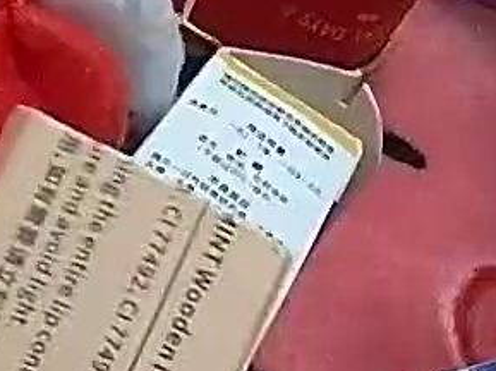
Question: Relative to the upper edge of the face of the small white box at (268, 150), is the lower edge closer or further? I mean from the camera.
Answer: Closer.

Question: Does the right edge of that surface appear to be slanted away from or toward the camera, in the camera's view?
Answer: Away from the camera.

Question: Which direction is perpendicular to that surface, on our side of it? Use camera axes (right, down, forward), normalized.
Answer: [0.54, -0.53, -0.65]

